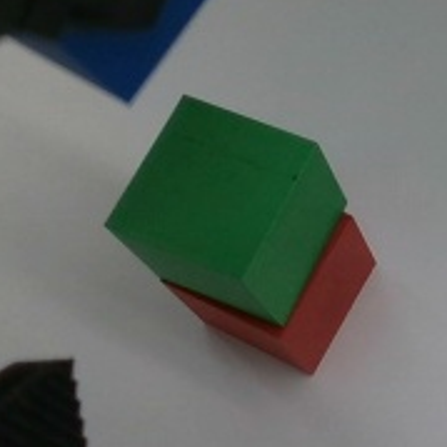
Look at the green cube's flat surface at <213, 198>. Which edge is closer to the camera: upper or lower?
lower

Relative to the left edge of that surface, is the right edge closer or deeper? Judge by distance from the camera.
closer

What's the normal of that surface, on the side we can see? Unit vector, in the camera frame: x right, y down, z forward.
x=-0.27, y=-0.34, z=-0.90

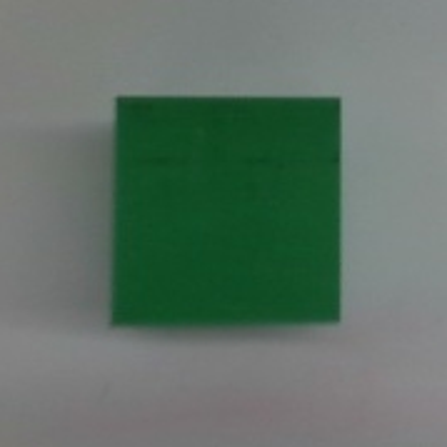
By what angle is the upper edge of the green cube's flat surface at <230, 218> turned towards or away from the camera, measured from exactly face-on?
6° towards

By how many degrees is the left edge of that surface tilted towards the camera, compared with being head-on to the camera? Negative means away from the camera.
1

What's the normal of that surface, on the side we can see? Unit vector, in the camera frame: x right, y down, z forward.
x=0.01, y=0.11, z=-0.99

